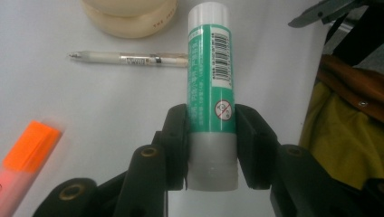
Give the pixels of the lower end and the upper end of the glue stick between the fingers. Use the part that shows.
x=212, y=191 and x=207, y=2
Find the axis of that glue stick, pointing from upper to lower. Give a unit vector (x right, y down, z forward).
[0.00, 0.98, -0.22]
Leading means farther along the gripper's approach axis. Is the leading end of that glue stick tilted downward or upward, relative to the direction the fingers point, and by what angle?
Up by 60 degrees.
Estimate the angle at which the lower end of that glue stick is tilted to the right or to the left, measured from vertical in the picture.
Right by 1 degree.
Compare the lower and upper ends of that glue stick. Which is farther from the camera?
Upper.
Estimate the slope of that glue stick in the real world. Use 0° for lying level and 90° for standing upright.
4 degrees.
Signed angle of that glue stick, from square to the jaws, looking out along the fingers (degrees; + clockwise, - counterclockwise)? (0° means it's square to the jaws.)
0
